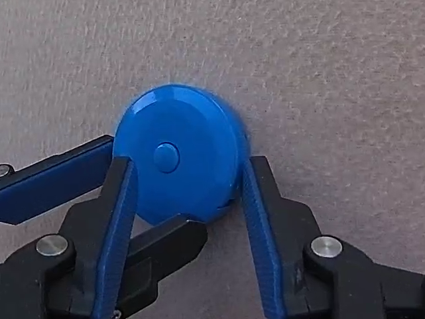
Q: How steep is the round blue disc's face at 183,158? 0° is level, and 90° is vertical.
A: 8°.
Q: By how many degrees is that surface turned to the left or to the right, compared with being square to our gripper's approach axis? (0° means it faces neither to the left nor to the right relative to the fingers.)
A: Left by 30°.
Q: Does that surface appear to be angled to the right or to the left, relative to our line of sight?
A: Left.
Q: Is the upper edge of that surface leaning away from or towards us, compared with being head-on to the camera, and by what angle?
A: Towards by 10°.
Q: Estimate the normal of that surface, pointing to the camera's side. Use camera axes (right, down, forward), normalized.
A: [-0.43, 0.15, -0.89]
